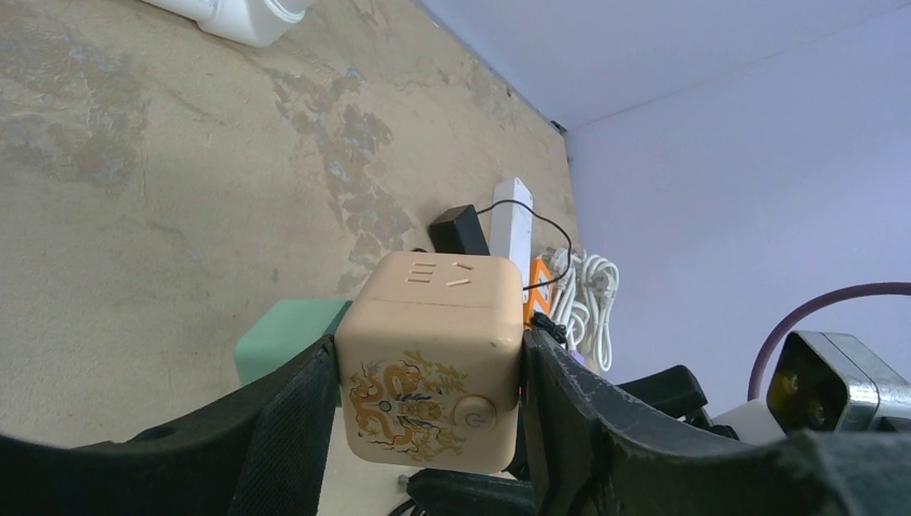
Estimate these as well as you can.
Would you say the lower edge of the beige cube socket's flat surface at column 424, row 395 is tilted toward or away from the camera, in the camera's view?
Away from the camera.
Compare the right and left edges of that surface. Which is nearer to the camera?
The right edge.
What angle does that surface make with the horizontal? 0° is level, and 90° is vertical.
70°.
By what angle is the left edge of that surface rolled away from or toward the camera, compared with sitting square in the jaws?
Away from the camera by 5°.
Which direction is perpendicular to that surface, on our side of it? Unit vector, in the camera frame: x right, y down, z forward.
[-0.09, 0.41, -0.91]
